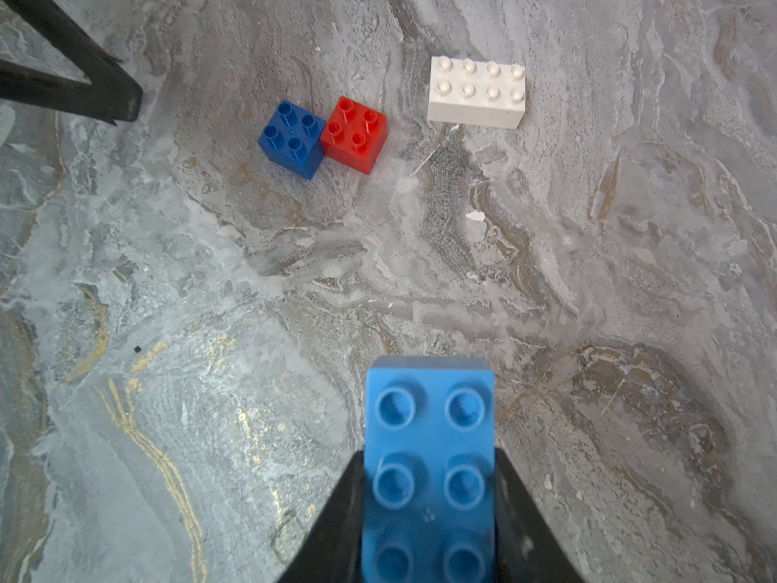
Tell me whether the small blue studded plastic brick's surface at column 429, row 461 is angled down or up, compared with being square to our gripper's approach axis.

up

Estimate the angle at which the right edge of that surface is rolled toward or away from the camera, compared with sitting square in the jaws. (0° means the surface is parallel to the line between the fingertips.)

away from the camera by 3 degrees

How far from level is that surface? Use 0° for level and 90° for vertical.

2 degrees

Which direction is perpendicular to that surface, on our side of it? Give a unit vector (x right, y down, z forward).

[-0.07, -0.12, -0.99]

